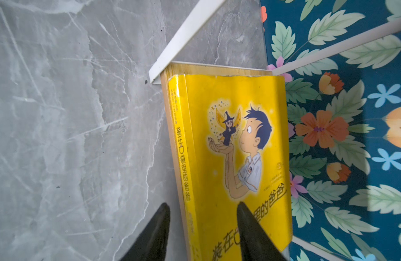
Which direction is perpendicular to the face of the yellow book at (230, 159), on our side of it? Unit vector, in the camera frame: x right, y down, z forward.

[0.52, 0.02, -0.85]

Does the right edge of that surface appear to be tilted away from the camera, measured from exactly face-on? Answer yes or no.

yes

